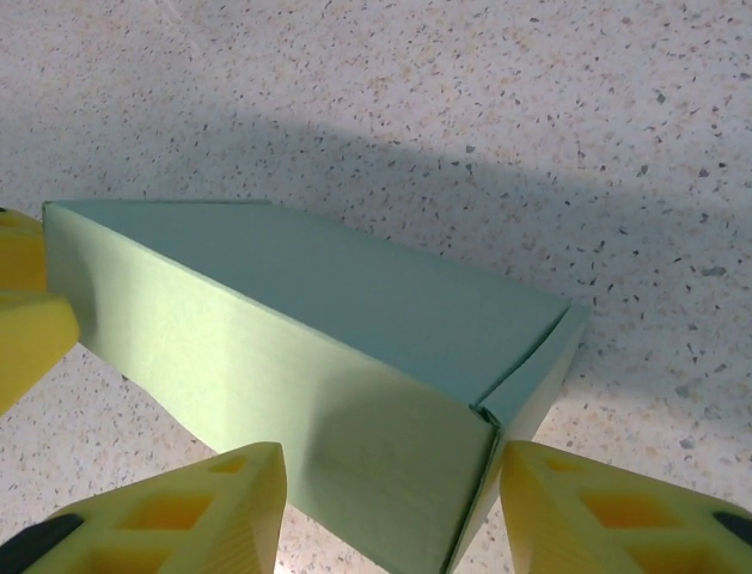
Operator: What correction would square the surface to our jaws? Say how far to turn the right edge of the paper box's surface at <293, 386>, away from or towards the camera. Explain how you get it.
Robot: Normal (right, down, forward): x=-0.52, y=0.12, z=-0.85
Line between the fingertips: x=1.00, y=-0.01, z=-0.03
Result: Turn it 30° away from the camera
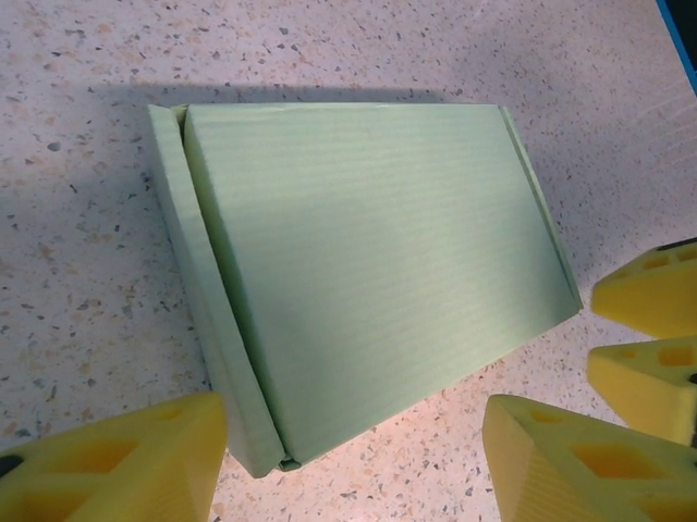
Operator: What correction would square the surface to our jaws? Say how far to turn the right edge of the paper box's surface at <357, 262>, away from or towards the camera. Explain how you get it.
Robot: Normal (right, down, forward): x=0.49, y=-0.26, z=-0.83
Line between the fingertips: x=1.00, y=0.00, z=-0.02
Result: Turn it 31° towards the camera
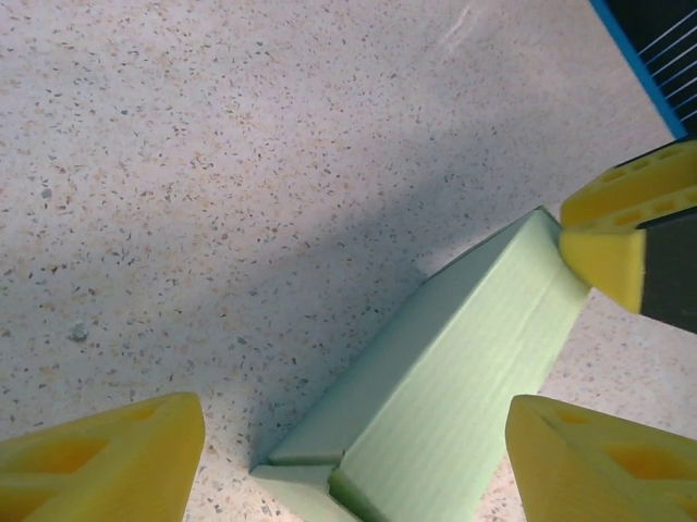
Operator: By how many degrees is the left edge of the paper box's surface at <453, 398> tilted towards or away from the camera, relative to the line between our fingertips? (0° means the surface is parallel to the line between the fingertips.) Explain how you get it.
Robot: Normal (right, down, forward): x=0.37, y=-0.40, z=-0.84
Line between the fingertips: x=1.00, y=0.00, z=-0.02
Result: 23° towards the camera
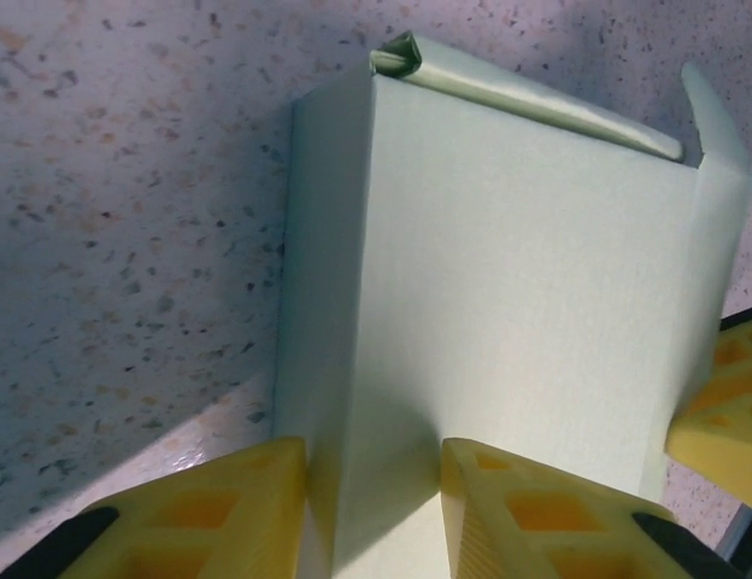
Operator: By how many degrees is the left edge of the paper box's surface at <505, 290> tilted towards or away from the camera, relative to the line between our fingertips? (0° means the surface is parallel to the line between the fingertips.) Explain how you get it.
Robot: Normal (right, down, forward): x=0.53, y=0.15, z=-0.83
Line between the fingertips: x=1.00, y=0.00, z=0.00
Result: 32° towards the camera
